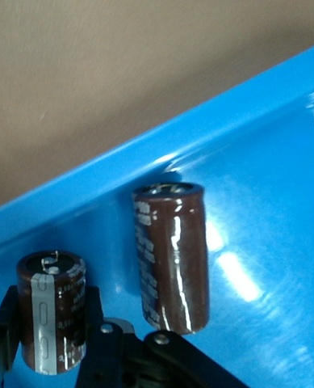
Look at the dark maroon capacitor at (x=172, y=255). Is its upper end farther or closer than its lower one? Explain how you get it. Ends: upper (x=169, y=182); lower (x=175, y=333)
Axis, lower to upper (right, down, forward): x=-0.05, y=-0.97, z=-0.25
Result: Closer
